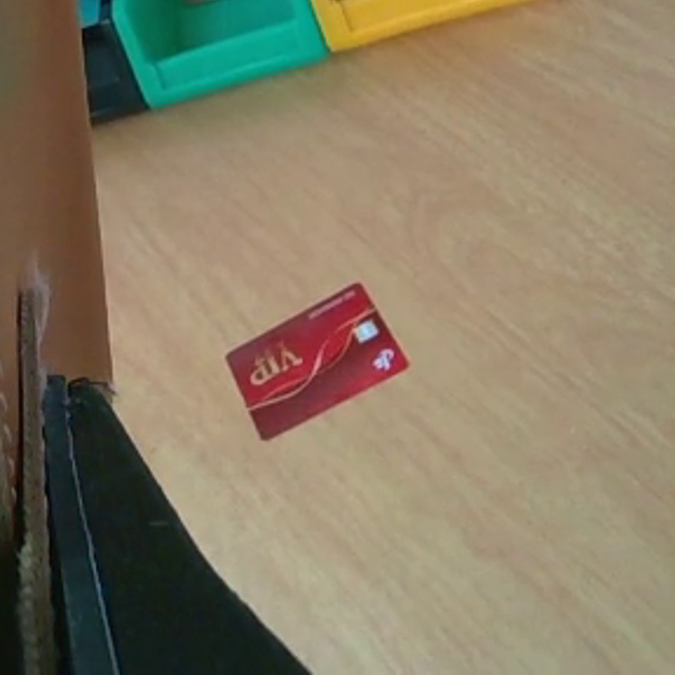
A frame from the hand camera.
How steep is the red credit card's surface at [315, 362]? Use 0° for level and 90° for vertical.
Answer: 0 deg
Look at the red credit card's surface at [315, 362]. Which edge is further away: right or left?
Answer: left
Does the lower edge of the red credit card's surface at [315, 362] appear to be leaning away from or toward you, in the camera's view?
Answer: toward
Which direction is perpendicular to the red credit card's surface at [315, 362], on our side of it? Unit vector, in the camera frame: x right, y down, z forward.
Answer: (-0.31, -0.31, -0.90)
